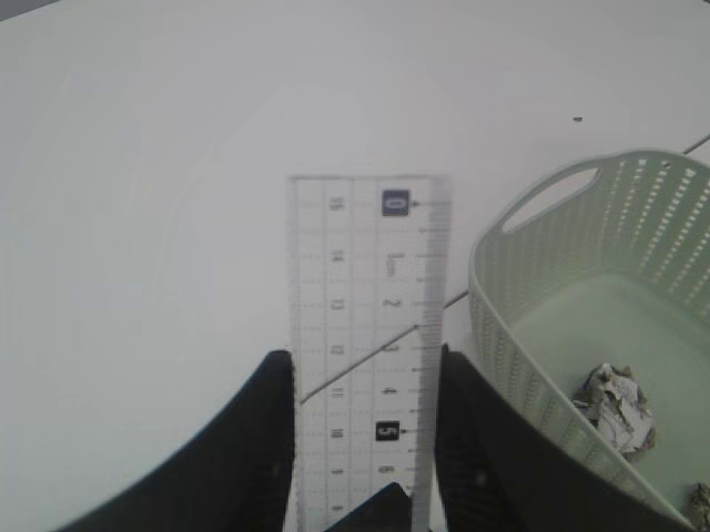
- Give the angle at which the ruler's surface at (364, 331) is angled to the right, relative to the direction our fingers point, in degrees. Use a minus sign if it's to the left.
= 4
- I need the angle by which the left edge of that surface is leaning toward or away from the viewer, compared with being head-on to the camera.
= 5 degrees toward the viewer
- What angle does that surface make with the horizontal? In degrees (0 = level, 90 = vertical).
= 55 degrees
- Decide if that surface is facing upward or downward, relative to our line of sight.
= downward
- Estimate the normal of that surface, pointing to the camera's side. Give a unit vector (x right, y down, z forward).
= (0.06, 0.33, -0.94)
